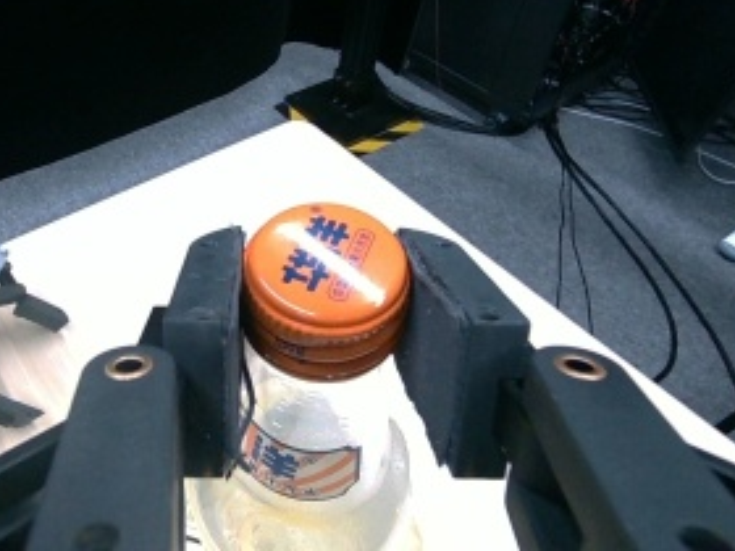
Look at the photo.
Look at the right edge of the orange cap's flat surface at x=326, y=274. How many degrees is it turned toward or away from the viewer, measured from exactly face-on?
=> Away from the viewer by 6°.
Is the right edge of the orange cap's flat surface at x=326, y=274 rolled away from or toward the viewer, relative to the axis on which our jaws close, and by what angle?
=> 0°.
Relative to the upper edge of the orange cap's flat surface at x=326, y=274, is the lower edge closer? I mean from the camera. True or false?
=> True.
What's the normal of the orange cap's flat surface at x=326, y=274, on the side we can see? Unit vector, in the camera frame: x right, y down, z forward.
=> x=0.14, y=-0.63, z=-0.76
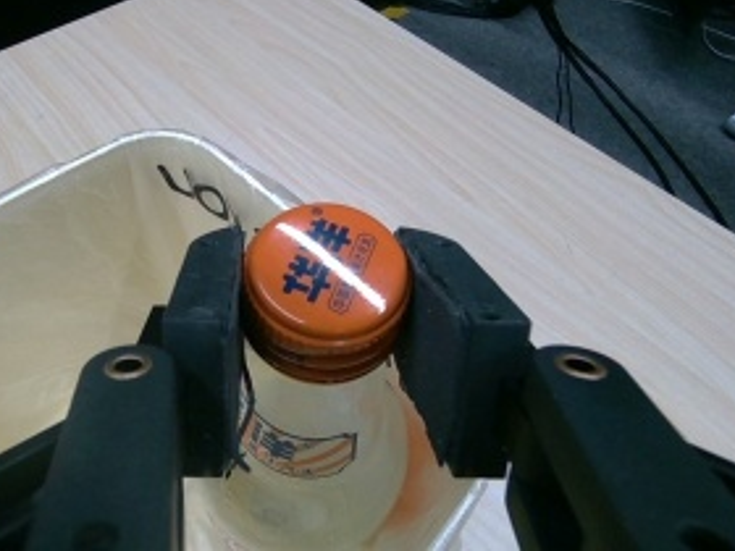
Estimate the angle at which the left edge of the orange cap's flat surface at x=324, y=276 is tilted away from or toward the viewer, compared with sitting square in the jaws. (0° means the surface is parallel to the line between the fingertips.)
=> Toward the viewer by 1°.
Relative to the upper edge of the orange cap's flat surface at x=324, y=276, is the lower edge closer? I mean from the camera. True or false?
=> True.
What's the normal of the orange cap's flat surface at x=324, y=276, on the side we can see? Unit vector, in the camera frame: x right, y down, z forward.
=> x=0.16, y=-0.52, z=-0.84
